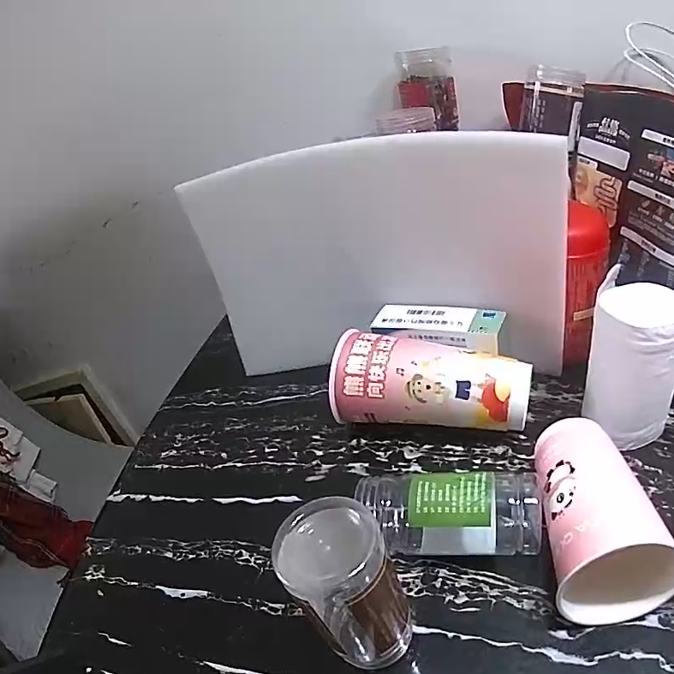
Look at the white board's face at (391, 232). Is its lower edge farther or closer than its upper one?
Farther
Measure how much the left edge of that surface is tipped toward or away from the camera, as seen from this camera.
19 deg away
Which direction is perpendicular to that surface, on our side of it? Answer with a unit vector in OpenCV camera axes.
(-0.33, 0.63, -0.70)
